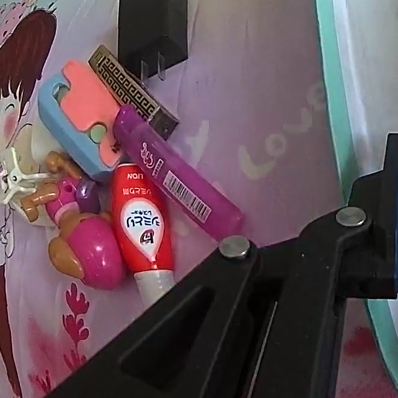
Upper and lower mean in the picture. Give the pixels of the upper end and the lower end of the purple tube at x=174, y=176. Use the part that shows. x=116, y=111 and x=238, y=236
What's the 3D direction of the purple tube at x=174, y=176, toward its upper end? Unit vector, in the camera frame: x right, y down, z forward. (-0.70, -0.63, 0.33)
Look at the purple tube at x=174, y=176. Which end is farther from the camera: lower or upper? the upper end
